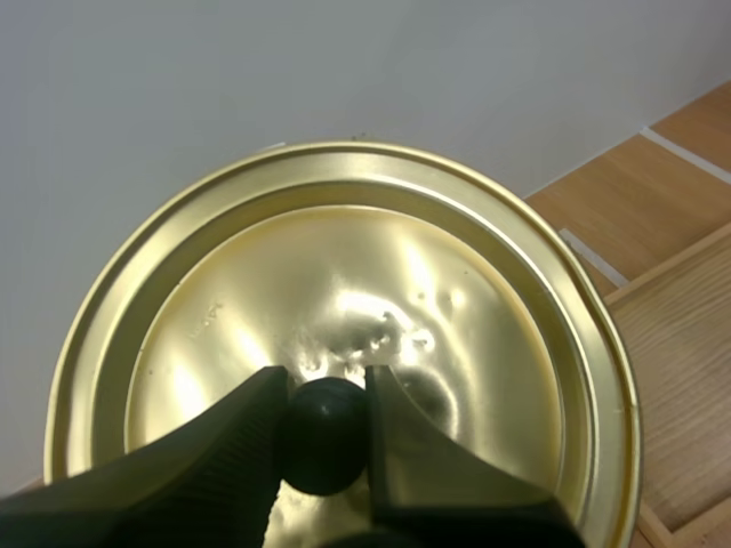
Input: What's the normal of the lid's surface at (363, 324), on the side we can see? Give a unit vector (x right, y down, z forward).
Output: x=-0.06, y=-0.16, z=-0.98
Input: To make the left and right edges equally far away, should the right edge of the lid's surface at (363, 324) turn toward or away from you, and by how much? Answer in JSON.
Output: {"turn": "away", "degrees": 4}
